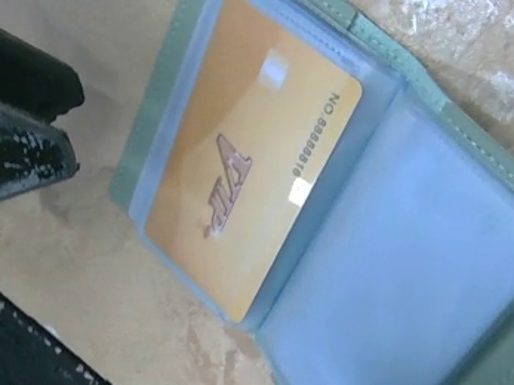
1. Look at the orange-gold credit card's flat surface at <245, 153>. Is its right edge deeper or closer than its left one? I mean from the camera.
Closer
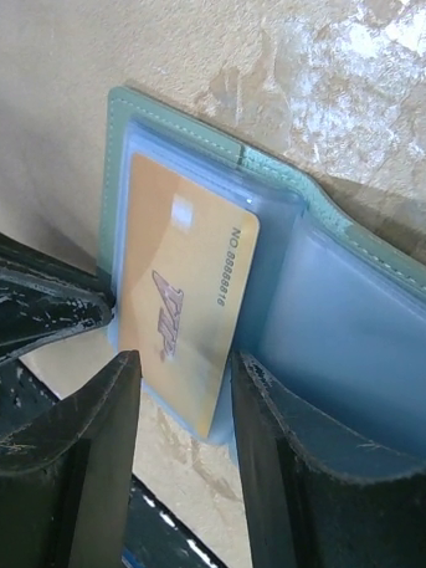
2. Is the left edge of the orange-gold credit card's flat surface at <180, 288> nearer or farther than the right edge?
Farther
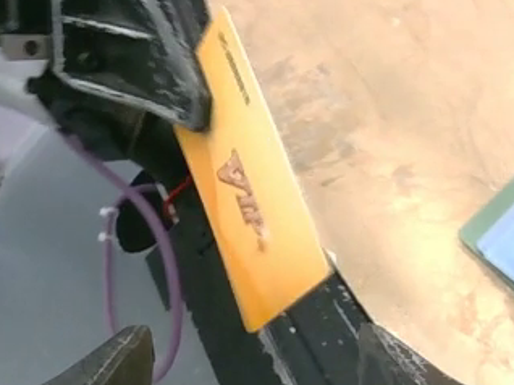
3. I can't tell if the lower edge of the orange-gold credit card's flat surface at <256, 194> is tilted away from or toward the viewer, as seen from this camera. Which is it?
Away
